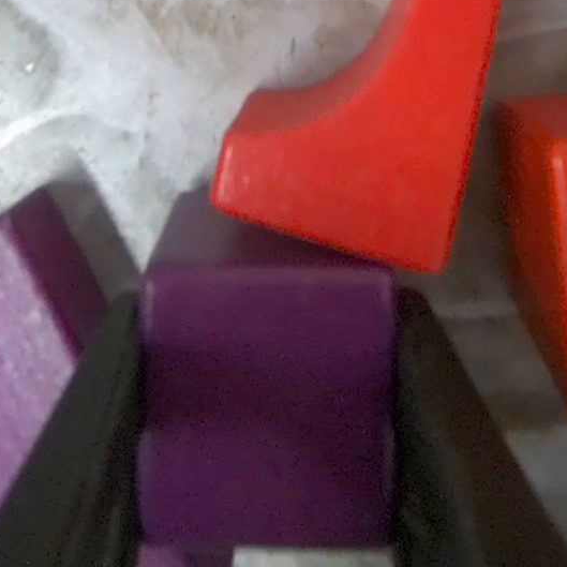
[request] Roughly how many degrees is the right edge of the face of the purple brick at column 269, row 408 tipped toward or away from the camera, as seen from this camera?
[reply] toward the camera by 5 degrees
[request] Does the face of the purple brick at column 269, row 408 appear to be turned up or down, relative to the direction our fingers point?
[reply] up
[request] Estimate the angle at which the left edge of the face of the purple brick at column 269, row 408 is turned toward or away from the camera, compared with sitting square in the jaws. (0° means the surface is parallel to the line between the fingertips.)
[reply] away from the camera by 4 degrees
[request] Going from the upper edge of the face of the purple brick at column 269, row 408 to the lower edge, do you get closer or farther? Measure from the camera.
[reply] farther
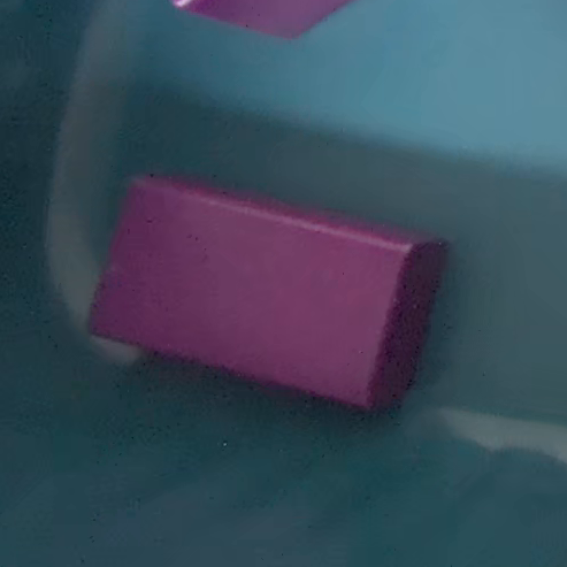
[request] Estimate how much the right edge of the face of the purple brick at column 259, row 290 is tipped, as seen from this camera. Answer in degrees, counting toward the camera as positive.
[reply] 38
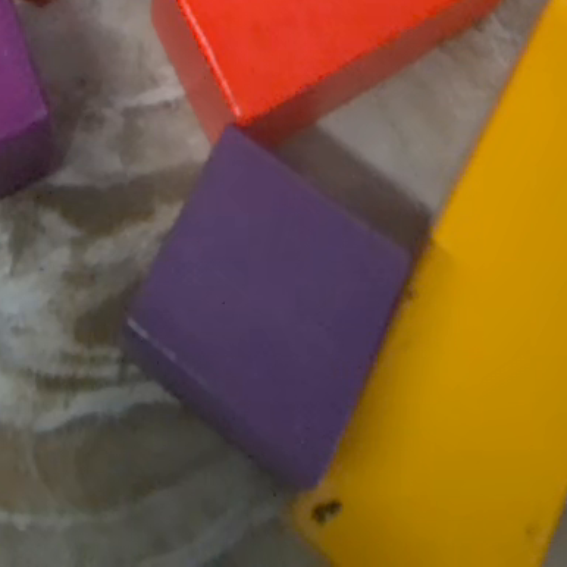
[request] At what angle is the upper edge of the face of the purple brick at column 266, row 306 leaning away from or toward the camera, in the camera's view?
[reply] away from the camera by 8 degrees
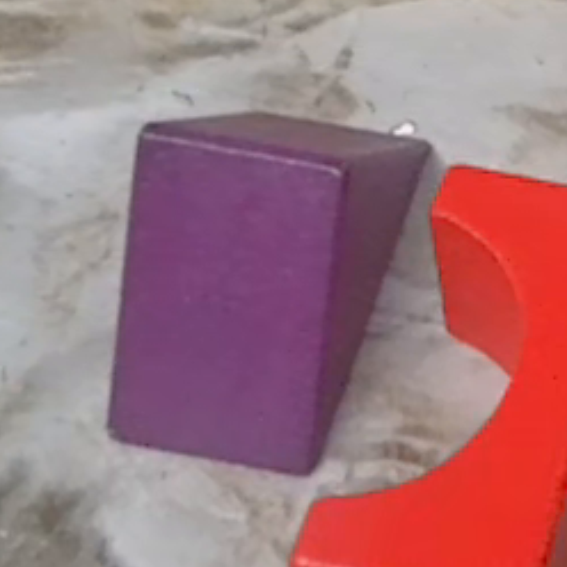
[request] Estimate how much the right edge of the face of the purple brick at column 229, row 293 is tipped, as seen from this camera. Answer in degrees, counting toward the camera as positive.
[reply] 23
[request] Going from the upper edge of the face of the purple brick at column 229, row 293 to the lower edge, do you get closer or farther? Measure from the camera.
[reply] farther
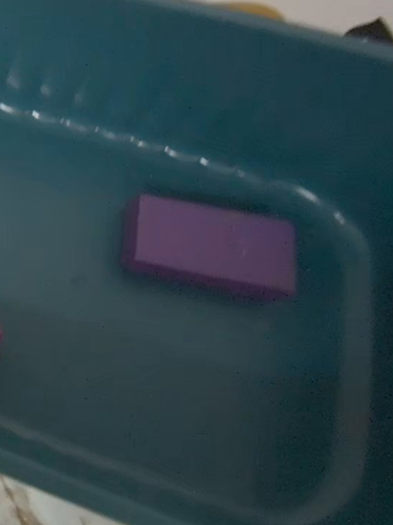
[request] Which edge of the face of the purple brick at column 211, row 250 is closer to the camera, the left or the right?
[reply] the left edge
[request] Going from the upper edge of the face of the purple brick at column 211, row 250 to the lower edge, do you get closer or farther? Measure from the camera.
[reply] closer
